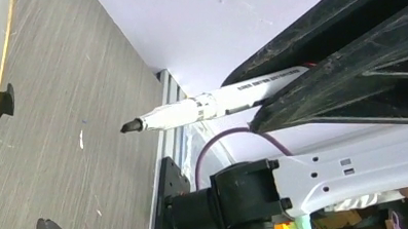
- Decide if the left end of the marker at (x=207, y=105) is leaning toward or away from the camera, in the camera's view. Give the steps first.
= Ends: left (x=121, y=132); right (x=309, y=73)
Axis, right to left (right, down, forward): [-0.70, 0.23, -0.67]
Result: Toward
